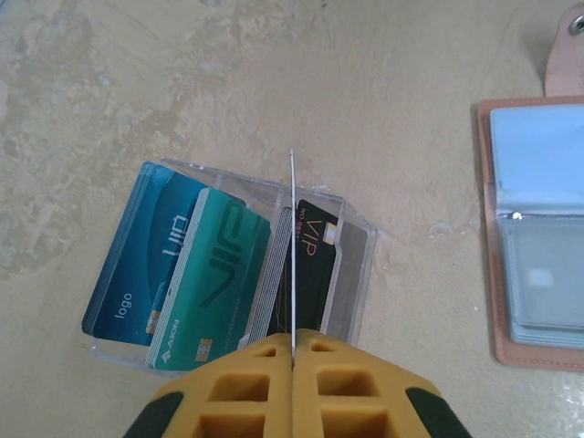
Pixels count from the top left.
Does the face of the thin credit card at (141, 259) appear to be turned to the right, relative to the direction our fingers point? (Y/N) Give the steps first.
Normal (right, down, forward): (0.46, -0.17, -0.87)
Fingers: (0.00, -0.44, 0.90)
Result: Y
